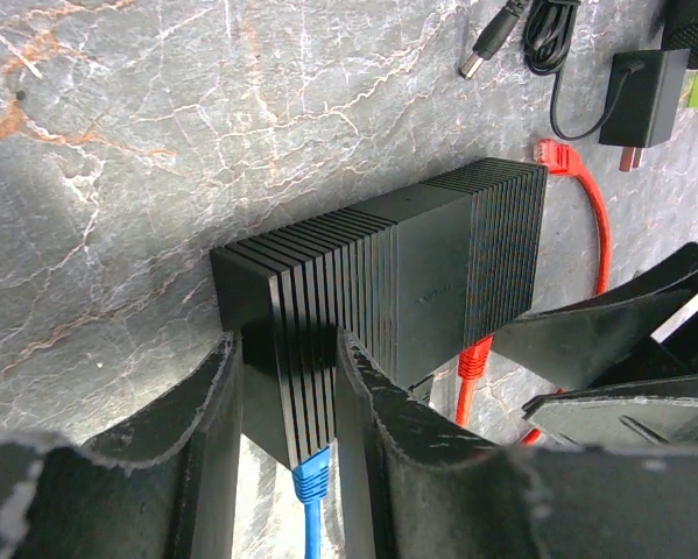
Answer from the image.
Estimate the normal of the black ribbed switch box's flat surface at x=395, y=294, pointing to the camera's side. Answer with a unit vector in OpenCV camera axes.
[0.68, 0.27, -0.68]

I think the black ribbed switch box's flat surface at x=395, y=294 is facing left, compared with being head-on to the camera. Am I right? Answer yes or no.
no

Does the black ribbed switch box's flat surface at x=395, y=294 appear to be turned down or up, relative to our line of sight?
down

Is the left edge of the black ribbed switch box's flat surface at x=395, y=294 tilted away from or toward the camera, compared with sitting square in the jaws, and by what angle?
toward the camera by 37°

